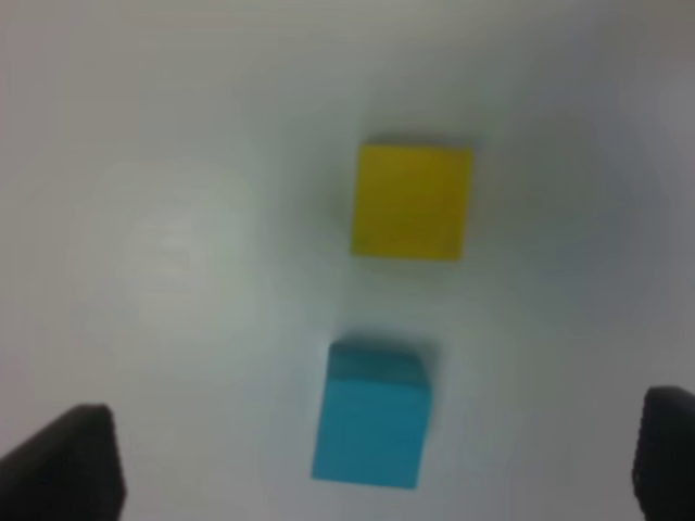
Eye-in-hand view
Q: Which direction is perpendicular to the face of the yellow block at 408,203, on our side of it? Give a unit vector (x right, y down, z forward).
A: [0.01, 0.10, -0.99]
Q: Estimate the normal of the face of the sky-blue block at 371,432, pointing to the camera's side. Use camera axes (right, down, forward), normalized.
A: [-0.01, 0.15, -0.99]
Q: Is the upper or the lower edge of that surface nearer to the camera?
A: the upper edge
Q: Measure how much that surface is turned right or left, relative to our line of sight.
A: right by 2 degrees
